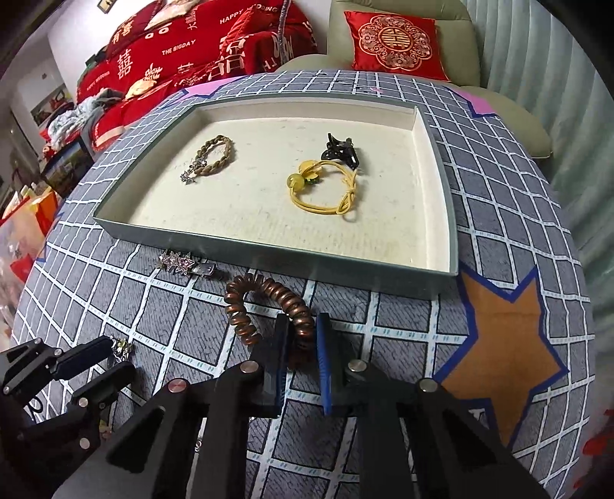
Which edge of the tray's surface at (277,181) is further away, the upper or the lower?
the upper edge
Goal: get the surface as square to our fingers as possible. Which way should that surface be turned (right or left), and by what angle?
turn it 8° right
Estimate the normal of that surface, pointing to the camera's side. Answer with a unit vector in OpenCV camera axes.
[-0.07, -0.53, -0.85]
